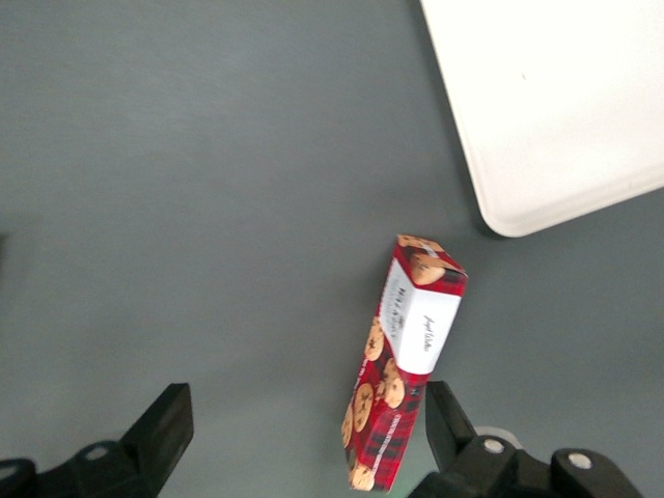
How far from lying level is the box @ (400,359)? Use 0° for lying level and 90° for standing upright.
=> 2°
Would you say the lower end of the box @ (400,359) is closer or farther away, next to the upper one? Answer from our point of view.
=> farther away
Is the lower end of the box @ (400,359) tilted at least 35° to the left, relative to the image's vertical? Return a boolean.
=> false
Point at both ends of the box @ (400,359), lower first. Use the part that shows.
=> (354,488) and (440,243)
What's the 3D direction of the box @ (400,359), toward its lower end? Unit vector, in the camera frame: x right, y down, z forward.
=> x=-0.24, y=0.93, z=0.28
